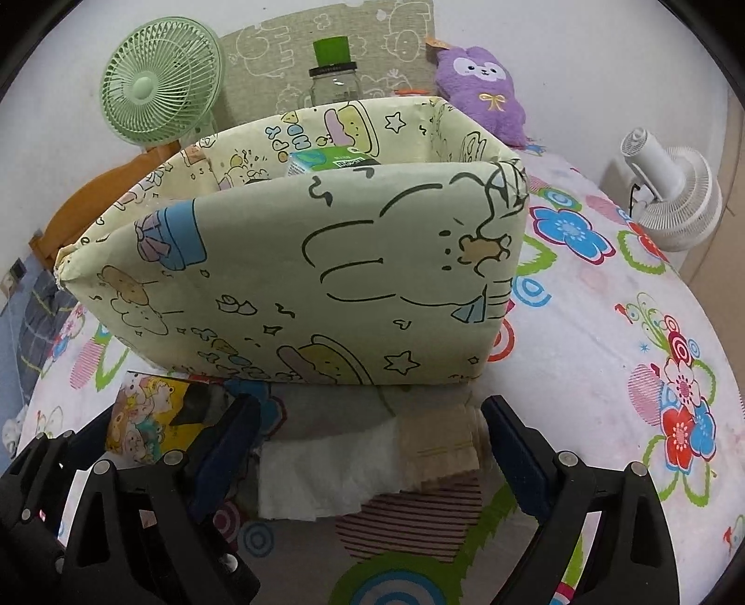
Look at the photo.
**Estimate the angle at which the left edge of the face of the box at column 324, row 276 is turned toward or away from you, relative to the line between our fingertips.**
away from me by 3°

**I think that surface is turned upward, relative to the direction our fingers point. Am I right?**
nope

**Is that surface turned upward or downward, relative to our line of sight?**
downward

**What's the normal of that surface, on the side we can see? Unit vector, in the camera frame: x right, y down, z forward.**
(-0.04, 0.75, -0.66)

